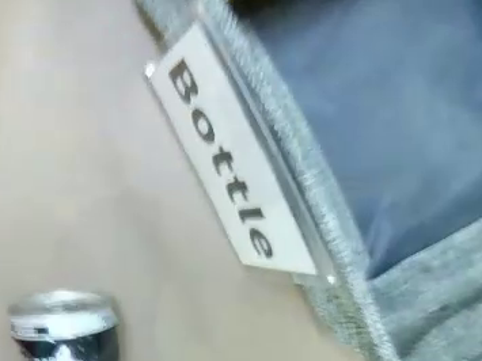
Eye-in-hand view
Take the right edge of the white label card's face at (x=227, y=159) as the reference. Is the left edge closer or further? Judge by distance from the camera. further
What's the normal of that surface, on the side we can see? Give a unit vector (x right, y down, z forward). (-0.81, 0.43, -0.40)
